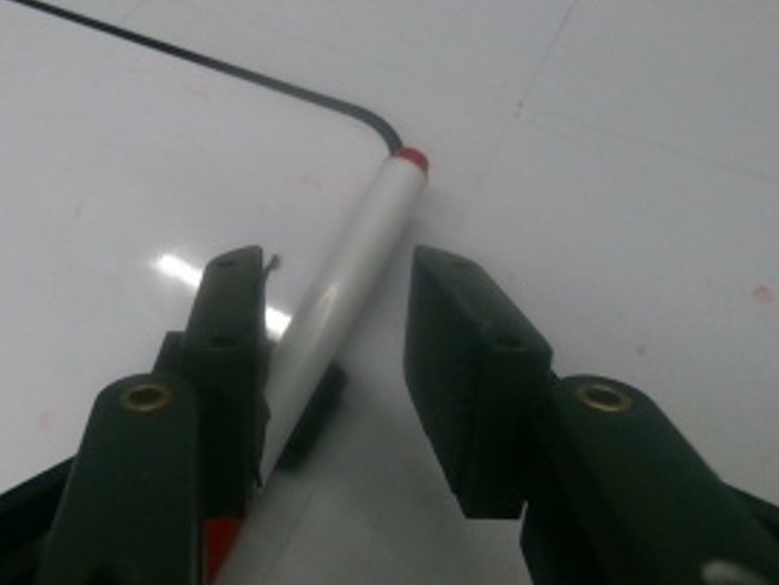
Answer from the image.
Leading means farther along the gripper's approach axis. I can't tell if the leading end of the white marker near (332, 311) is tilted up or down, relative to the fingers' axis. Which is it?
up

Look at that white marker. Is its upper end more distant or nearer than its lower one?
more distant

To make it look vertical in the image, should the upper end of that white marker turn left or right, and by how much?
turn it left by 27 degrees

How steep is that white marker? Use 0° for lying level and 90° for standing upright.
0 degrees

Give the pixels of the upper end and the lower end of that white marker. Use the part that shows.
(413, 149) and (249, 473)

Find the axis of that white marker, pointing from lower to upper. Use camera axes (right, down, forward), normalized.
(0.36, -0.79, 0.50)

